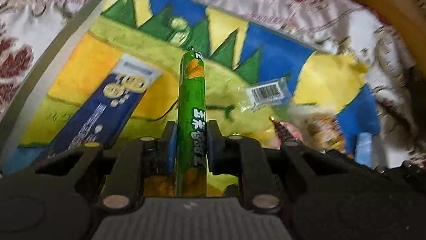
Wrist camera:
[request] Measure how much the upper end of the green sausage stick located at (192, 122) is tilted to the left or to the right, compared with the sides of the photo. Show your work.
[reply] Ends: upper (193, 47); lower (191, 196)
Result: right by 1°
